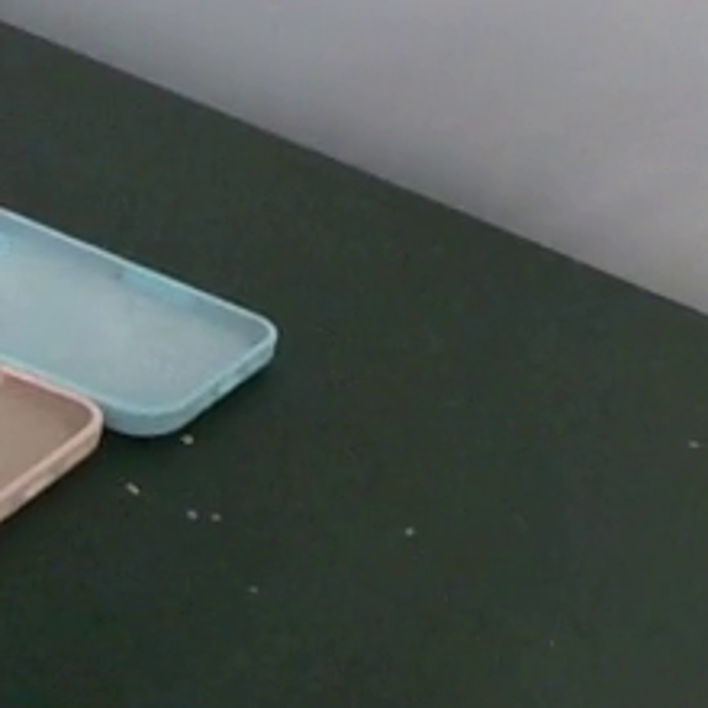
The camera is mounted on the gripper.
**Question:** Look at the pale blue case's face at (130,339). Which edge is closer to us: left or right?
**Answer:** Left.

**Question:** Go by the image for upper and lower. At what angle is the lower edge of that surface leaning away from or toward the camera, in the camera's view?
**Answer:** 54 degrees toward.

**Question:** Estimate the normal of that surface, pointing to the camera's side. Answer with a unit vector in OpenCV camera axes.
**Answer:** (0.20, -0.80, -0.57)

